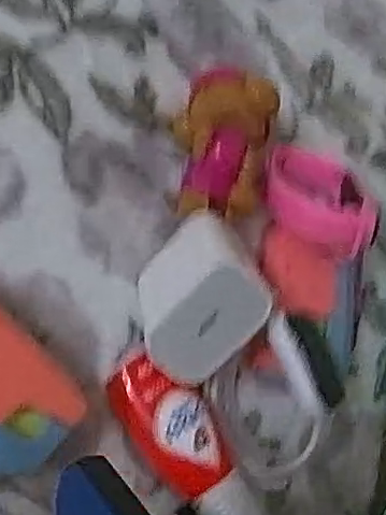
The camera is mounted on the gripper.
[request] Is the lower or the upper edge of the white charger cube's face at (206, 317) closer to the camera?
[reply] the upper edge
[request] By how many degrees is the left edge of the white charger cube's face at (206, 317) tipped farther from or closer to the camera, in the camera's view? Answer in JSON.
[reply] {"direction": "closer", "degrees": 9}
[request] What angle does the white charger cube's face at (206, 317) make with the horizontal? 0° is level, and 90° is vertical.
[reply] 48 degrees
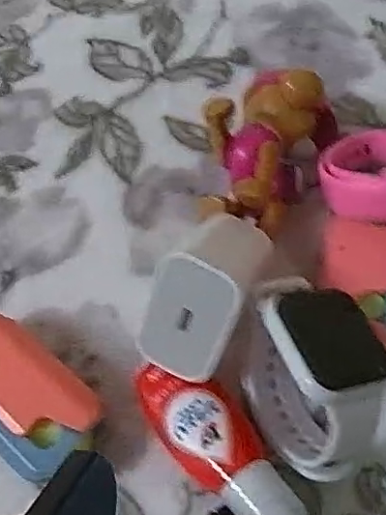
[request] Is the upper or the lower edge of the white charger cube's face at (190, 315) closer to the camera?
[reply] the upper edge
